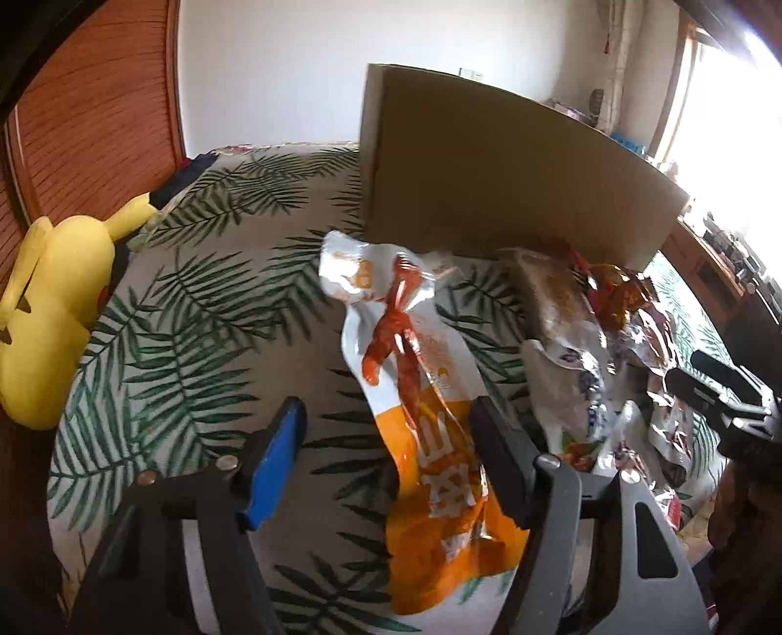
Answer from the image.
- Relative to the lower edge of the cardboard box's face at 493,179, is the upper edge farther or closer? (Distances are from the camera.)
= closer
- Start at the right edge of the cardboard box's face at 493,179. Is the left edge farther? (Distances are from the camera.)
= no
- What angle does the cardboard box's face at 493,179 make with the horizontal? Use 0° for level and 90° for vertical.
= 87 degrees
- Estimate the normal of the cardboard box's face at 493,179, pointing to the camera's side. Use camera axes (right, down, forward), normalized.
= [0.10, 0.78, -0.61]
